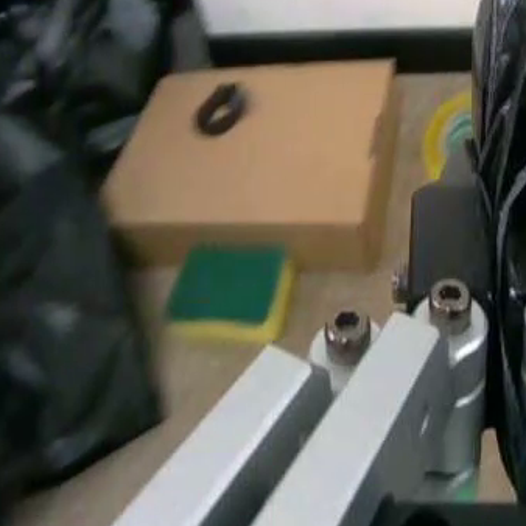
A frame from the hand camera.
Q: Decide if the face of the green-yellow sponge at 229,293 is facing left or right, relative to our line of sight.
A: Left.
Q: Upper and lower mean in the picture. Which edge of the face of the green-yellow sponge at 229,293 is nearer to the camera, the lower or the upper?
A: The lower edge.
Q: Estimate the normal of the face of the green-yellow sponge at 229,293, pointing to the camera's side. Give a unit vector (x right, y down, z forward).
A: [-0.35, -0.54, -0.77]
